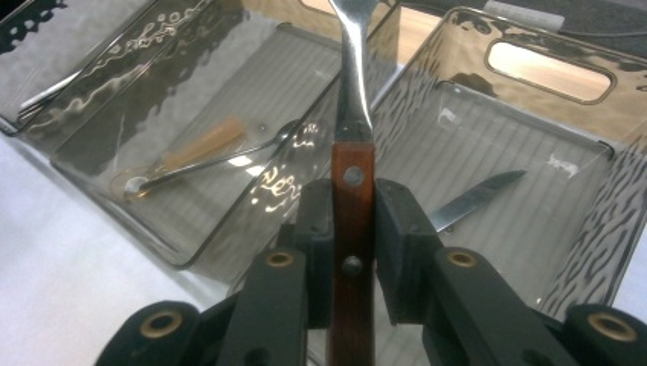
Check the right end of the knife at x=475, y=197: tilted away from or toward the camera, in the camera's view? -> Away from the camera.
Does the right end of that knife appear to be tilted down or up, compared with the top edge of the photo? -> Up.
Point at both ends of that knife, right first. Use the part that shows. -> x=522, y=168 and x=432, y=225
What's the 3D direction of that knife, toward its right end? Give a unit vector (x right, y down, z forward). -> [0.86, -0.50, 0.10]
